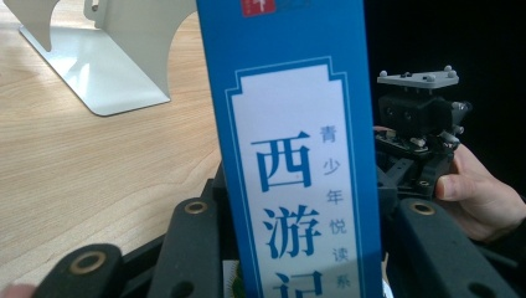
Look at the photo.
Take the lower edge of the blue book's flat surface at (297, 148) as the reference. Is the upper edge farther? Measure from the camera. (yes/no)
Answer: No.
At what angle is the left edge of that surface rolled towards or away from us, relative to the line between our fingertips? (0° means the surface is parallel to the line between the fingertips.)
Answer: Away from us by 4 degrees.
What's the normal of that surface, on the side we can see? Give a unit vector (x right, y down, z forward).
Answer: (-0.08, 0.24, -0.97)
